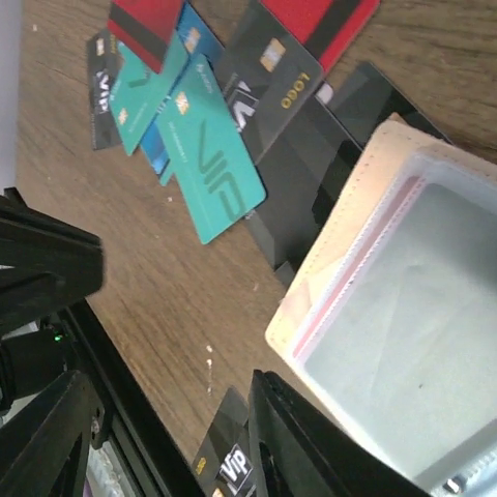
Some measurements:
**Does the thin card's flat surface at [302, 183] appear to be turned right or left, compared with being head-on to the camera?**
Left.

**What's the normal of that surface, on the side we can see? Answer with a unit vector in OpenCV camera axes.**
(-0.70, 0.12, -0.71)

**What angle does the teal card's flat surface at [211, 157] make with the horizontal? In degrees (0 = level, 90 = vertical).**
1 degree.

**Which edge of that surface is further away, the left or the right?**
The left edge.

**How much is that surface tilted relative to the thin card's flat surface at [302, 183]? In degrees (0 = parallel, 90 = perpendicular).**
1 degree.

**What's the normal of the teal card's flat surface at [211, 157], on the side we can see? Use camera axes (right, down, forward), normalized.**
(-0.71, 0.11, -0.70)

